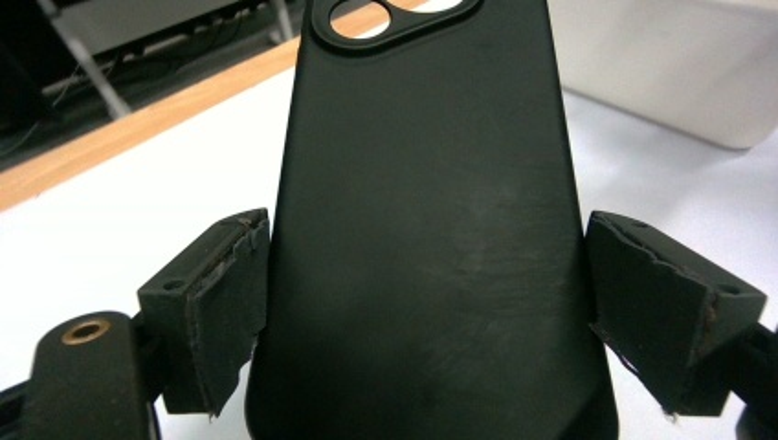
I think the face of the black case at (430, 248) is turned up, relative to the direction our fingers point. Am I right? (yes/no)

Yes

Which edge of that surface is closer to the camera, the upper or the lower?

Lower

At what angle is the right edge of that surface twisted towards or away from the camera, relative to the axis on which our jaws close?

5° towards

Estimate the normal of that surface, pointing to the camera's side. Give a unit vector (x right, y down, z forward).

x=-0.10, y=-0.33, z=-0.94

